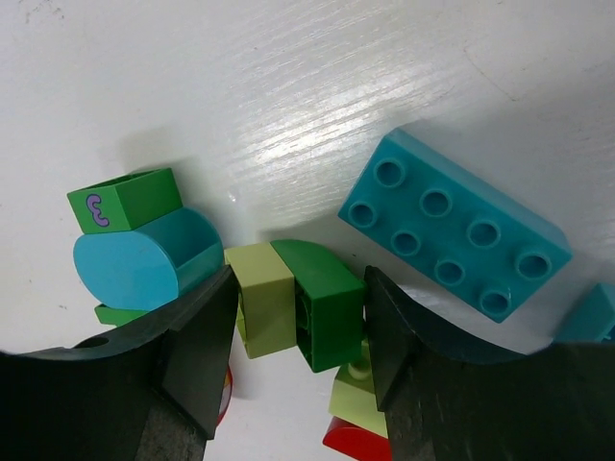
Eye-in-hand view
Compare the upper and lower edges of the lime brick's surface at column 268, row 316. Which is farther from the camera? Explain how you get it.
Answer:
Normal (right, down, forward): (0.33, 0.34, -0.88)
Result: the lower edge
